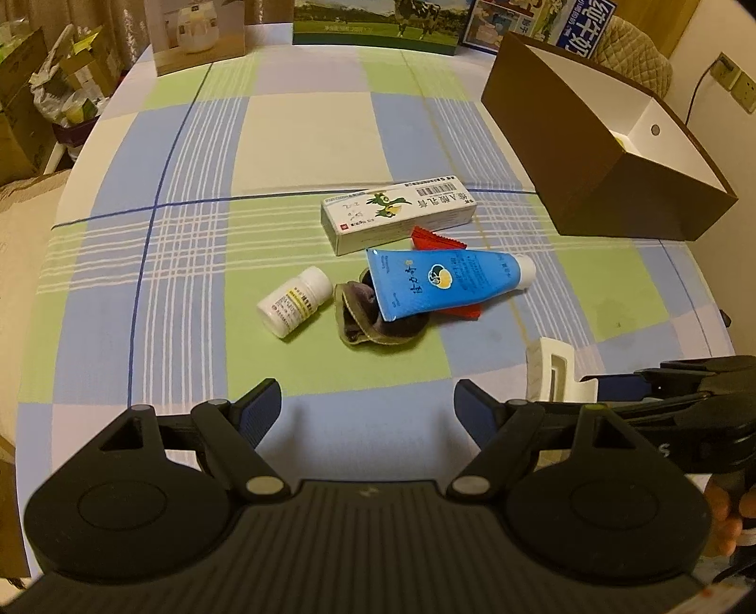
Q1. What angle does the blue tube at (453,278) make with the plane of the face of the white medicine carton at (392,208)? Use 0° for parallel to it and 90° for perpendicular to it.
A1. 6°

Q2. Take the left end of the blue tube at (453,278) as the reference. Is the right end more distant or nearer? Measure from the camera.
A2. more distant

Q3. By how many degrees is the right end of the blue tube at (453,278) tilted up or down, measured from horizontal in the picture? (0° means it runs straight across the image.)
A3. 7° up

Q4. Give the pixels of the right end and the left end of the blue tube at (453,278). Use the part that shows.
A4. (535,269) and (370,289)

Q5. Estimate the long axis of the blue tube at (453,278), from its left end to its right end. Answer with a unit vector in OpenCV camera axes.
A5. x=0.92, y=-0.14, z=0.37

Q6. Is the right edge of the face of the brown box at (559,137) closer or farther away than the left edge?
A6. closer

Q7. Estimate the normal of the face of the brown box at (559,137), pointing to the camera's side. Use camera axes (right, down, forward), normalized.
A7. x=-0.98, y=0.09, z=-0.20

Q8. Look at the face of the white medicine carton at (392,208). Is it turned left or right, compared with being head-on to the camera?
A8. right

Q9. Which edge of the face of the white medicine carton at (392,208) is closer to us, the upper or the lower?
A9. the lower edge

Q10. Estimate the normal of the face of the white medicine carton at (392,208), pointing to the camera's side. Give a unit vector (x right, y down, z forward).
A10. x=0.16, y=-0.47, z=-0.87

